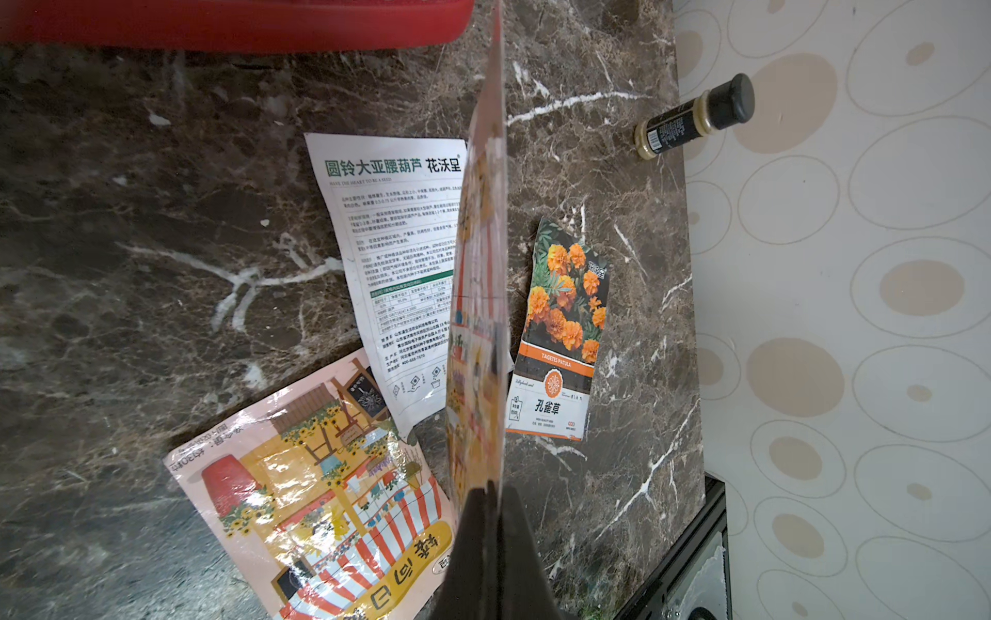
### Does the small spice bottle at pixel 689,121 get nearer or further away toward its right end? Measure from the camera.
nearer

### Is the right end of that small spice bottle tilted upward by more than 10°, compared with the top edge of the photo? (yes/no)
yes

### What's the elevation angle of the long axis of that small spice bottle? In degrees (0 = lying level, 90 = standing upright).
87°

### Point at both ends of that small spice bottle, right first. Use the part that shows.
754,94 and 635,145

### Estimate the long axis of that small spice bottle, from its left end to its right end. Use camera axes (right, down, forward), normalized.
x=0.57, y=0.00, z=-0.82

